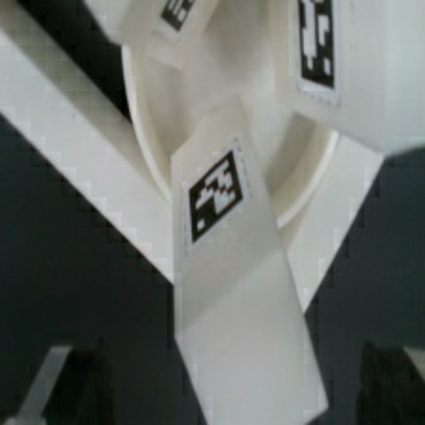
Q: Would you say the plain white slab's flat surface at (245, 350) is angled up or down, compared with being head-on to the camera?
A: Down
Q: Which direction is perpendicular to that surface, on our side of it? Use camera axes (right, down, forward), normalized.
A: x=0.01, y=0.36, z=-0.93
